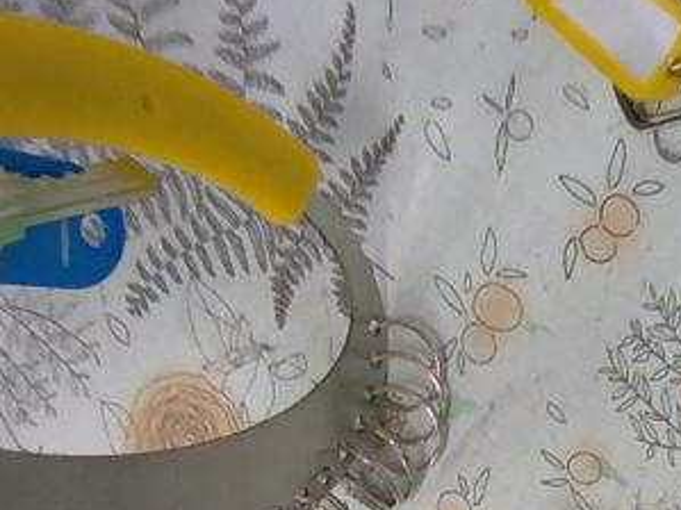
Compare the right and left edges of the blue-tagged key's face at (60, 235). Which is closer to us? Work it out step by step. Normal (right, down, forward): x=0.66, y=0.29, z=-0.69
Result: The left edge
